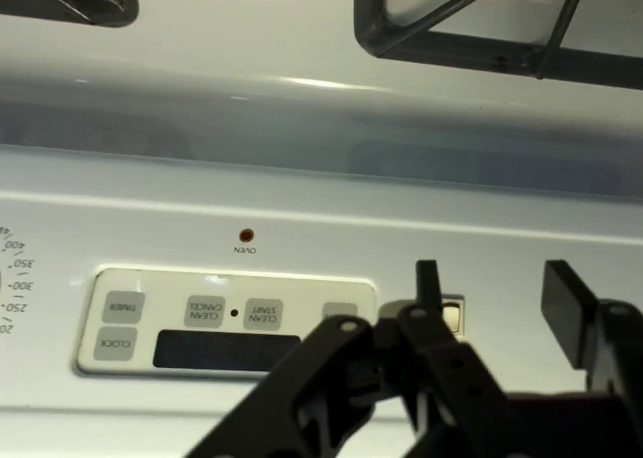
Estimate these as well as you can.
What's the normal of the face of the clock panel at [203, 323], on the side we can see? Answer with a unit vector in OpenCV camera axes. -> (-0.04, -0.26, -0.97)
